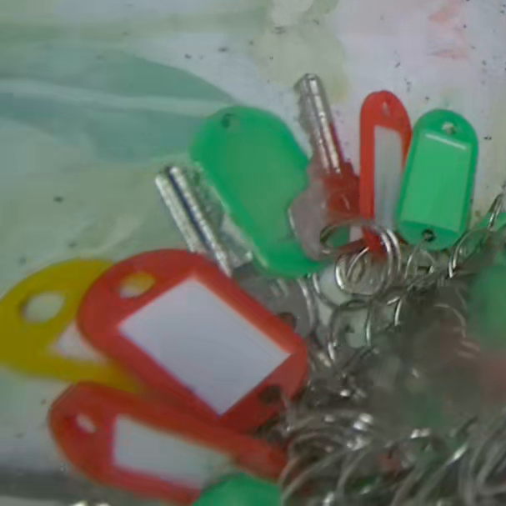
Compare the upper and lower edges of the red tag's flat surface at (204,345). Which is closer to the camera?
The upper edge

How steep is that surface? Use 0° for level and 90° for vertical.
31 degrees

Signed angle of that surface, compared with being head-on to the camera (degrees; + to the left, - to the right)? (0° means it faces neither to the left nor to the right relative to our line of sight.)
-7

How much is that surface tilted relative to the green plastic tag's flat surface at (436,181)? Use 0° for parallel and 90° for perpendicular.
36 degrees

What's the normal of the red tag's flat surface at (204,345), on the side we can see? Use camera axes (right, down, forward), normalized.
[0.13, 0.36, -0.92]

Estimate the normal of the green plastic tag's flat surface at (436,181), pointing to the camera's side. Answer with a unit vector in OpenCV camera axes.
[0.17, -0.26, -0.95]

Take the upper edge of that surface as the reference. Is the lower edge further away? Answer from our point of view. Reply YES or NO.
NO

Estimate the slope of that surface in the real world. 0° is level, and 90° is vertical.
6 degrees

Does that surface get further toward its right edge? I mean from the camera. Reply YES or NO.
YES

